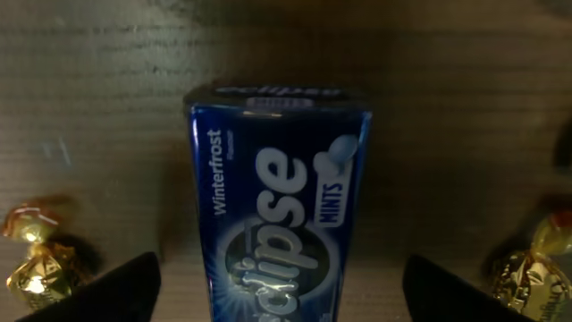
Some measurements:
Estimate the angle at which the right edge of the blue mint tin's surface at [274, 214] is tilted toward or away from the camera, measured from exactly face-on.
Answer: toward by 3°
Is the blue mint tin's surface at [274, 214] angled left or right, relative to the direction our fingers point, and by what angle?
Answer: 0°
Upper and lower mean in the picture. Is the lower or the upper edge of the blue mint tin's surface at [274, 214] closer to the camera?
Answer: upper
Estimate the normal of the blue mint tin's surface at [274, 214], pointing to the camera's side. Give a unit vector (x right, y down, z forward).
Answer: (-0.01, 0.42, -0.91)
